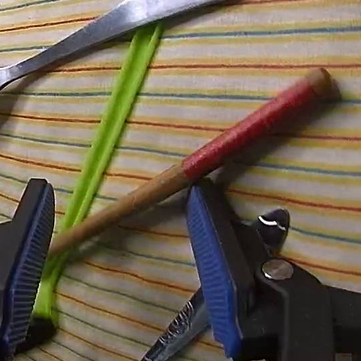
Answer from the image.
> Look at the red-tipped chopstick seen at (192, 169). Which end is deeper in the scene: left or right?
the left end
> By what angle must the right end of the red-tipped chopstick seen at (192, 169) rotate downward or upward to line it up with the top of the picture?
turn it 31° downward
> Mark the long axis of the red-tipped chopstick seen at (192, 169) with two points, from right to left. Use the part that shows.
(332, 77) and (46, 250)
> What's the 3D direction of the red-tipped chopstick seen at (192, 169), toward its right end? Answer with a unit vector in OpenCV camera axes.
(0.74, -0.44, -0.51)
